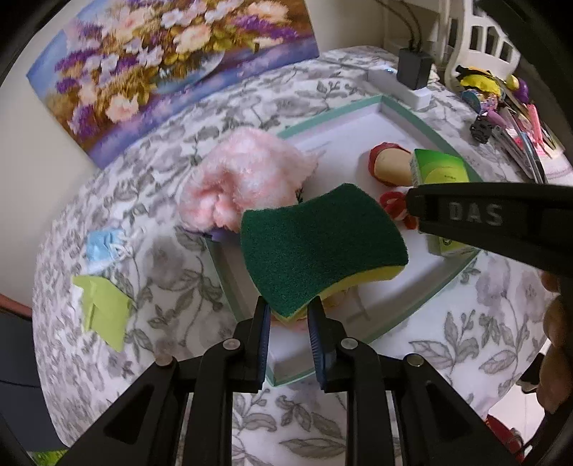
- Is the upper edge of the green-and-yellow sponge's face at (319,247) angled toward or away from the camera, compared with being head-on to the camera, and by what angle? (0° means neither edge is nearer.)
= 26° away from the camera
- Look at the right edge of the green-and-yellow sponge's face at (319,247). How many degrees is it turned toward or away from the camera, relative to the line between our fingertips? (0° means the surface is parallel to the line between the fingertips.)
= 5° toward the camera
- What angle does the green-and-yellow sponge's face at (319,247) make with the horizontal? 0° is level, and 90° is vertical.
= 10°
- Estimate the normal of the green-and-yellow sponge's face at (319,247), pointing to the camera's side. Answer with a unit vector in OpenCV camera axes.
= [-0.06, -0.50, -0.86]
